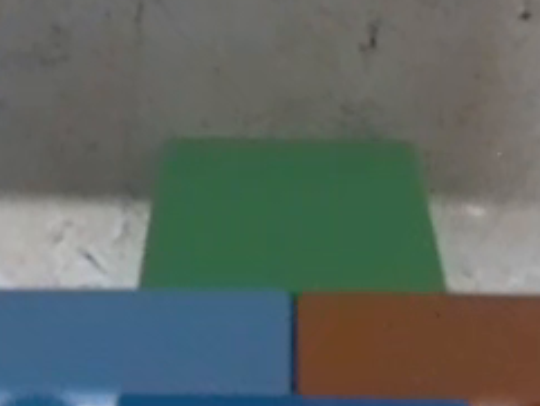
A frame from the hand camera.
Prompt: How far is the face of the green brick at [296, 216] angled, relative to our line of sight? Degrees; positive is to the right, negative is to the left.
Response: 2

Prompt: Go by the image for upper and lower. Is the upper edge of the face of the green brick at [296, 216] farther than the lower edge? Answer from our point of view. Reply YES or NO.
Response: YES

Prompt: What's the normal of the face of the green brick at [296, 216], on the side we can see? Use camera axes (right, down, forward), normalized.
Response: x=0.01, y=-0.86, z=-0.52

